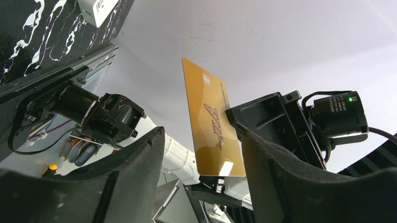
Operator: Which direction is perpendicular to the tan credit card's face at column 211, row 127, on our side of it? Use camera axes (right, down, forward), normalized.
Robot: (0.73, -0.37, -0.58)
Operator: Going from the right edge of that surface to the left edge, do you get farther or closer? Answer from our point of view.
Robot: Closer
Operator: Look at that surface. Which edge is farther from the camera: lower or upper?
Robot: The upper edge
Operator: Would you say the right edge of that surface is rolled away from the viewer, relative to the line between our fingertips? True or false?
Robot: True
